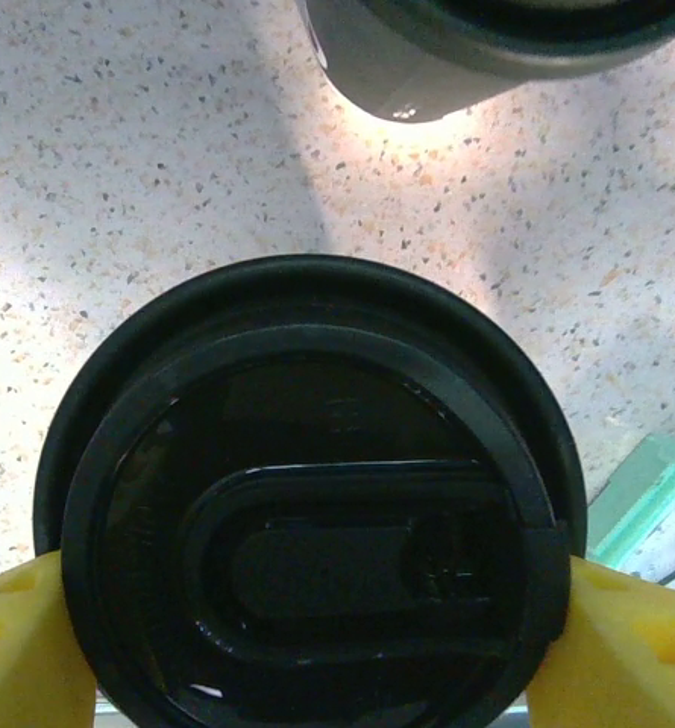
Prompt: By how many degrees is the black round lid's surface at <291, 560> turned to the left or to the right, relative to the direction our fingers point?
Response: 3° left.

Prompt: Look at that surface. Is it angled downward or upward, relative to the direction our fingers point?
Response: Up.

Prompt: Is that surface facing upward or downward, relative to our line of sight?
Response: Down.

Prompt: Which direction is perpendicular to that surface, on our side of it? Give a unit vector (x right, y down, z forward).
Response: x=0.00, y=0.13, z=-0.99

